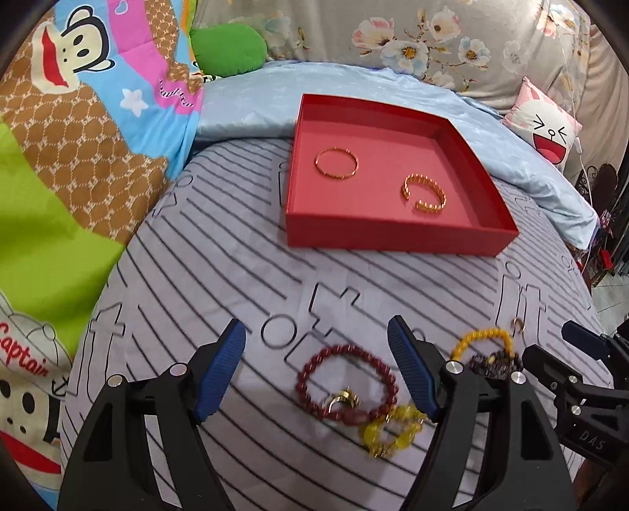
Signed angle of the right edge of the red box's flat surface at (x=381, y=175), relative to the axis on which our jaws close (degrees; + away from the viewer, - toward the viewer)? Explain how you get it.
Normal (right, down, forward): [0.06, -0.49, -0.87]
Line between the fingertips: [1.00, 0.01, 0.01]
Result: 3
